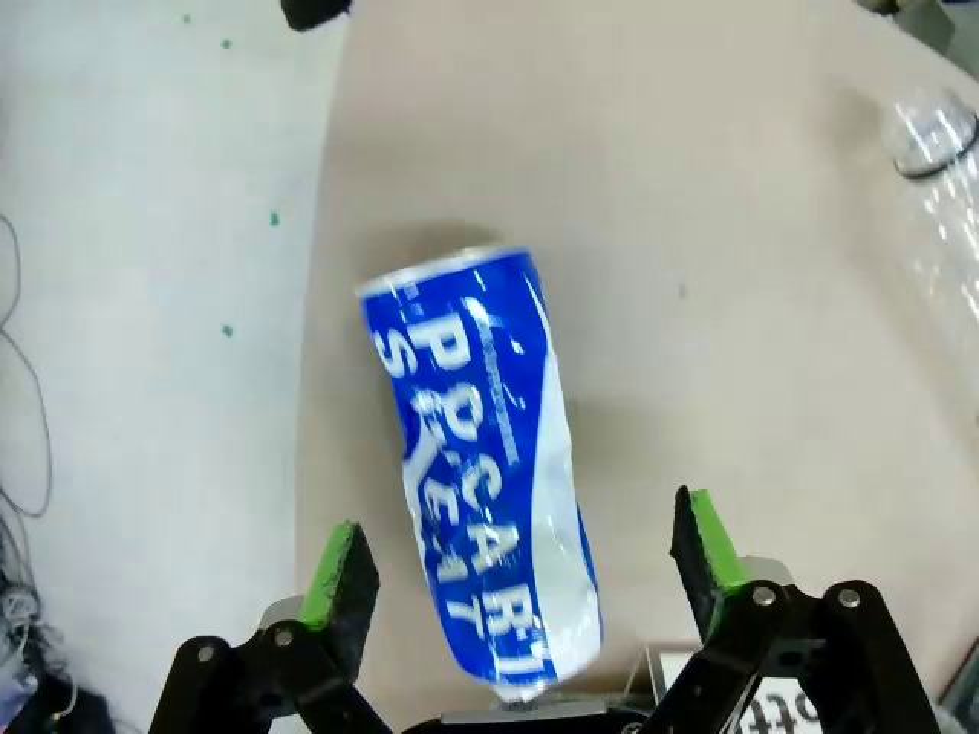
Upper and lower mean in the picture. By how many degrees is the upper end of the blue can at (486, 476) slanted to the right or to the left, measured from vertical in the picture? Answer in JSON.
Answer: {"direction": "left", "degrees": 11}
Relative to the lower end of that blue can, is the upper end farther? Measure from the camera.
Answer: no
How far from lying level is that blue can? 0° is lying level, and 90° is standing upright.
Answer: 3°
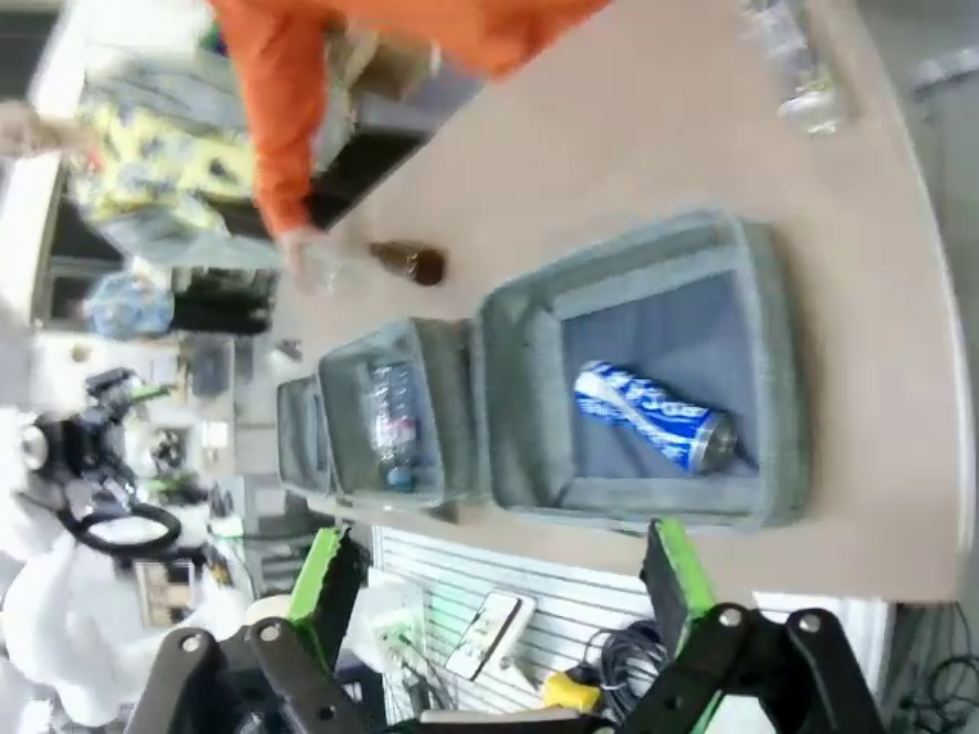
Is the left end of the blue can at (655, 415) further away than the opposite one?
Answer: yes
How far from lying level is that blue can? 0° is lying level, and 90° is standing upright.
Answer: 0°
